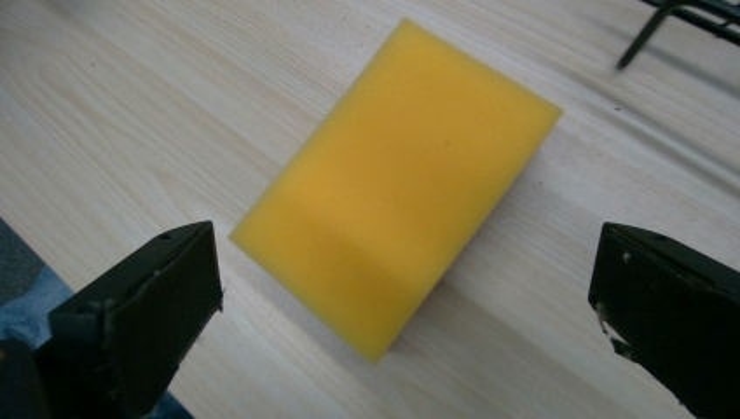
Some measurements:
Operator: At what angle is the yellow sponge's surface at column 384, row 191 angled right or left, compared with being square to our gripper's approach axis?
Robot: 9° left
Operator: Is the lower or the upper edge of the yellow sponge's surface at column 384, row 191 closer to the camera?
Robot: the lower edge
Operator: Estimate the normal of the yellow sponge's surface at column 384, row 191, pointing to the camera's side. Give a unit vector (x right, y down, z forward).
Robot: x=-0.12, y=-0.20, z=-0.97
